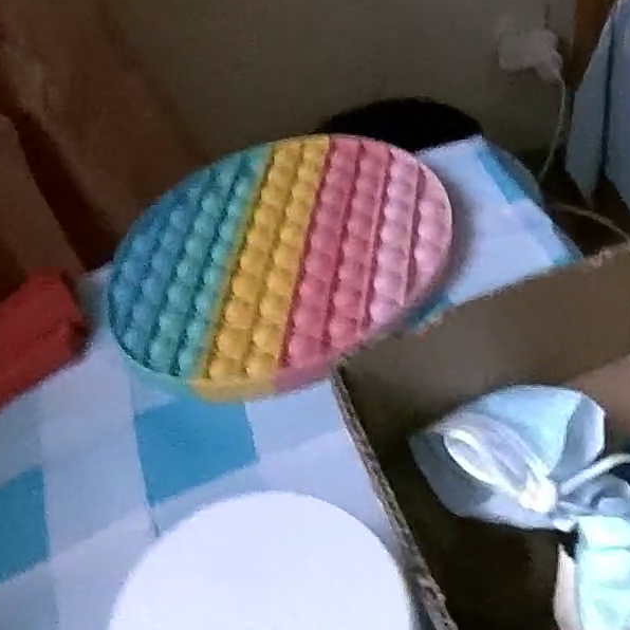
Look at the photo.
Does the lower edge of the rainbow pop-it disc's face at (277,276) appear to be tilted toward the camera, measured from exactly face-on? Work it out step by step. Normal (right, down, forward): (-0.21, -0.69, -0.69)
Result: yes
